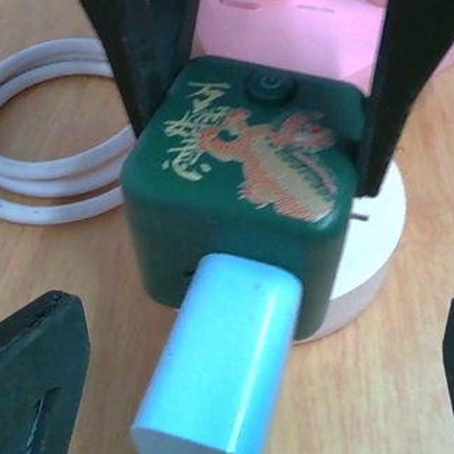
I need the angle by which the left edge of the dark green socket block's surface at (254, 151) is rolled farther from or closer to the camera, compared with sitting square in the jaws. 2 deg closer.
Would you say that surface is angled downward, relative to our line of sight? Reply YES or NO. NO
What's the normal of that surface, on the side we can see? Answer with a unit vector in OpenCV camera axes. (-0.02, -0.57, -0.82)
